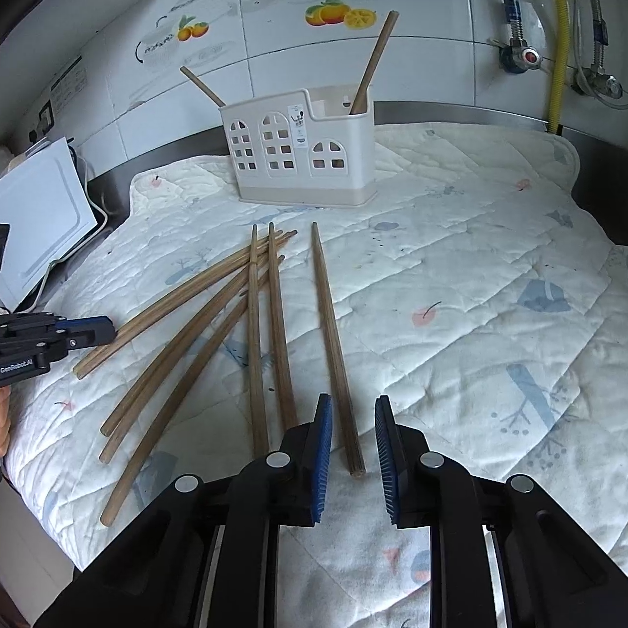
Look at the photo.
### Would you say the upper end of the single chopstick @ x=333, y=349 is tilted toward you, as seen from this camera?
No

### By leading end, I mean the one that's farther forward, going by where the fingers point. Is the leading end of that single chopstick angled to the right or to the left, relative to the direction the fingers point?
Left

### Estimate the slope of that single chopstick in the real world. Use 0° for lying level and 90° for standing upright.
0 deg

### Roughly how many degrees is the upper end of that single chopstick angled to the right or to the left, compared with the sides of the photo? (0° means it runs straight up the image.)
Left by 10 deg

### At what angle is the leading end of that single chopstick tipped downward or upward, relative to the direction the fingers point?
Up by 31 deg

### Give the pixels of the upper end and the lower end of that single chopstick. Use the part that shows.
x=312, y=223 and x=356, y=475

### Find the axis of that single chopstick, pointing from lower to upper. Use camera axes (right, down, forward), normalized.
[-0.08, -0.67, 0.74]

